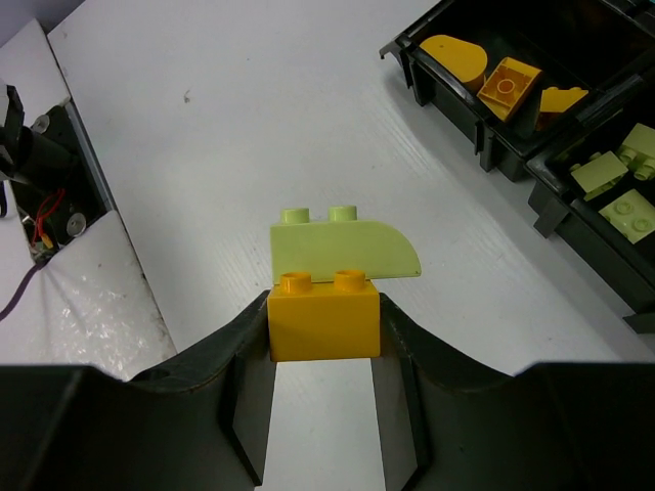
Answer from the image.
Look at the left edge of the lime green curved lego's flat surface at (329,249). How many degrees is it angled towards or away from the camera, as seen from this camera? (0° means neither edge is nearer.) away from the camera by 1°
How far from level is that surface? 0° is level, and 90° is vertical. 21°
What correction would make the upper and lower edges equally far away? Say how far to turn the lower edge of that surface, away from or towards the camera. 0°
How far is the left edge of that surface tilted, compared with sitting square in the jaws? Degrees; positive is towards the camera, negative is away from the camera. -1
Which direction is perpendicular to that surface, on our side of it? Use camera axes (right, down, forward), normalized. x=-0.03, y=0.00, z=-1.00
